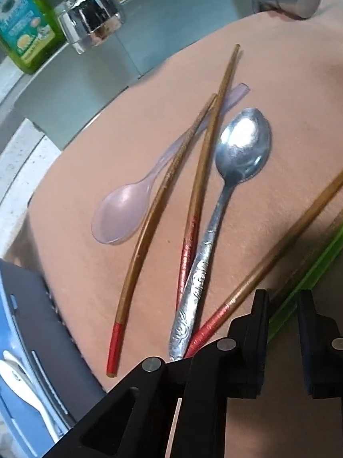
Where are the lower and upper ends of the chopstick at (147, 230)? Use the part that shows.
(111, 377) and (215, 94)

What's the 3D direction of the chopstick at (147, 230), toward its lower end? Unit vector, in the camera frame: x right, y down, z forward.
x=-0.37, y=0.93, z=-0.03

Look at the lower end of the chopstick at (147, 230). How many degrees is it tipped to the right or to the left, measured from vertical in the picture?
left by 20 degrees

